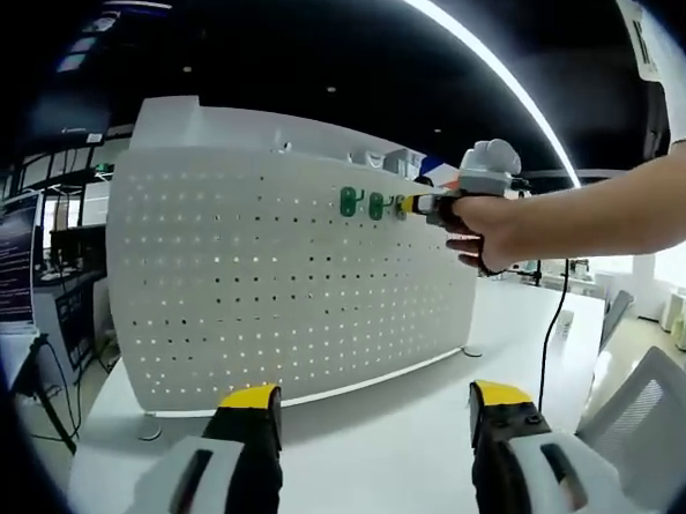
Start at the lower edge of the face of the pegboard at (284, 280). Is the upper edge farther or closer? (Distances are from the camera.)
Closer
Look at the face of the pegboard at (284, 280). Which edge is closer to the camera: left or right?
Left
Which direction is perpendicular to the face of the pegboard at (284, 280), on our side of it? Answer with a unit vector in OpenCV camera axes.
[0.46, 0.10, -0.88]
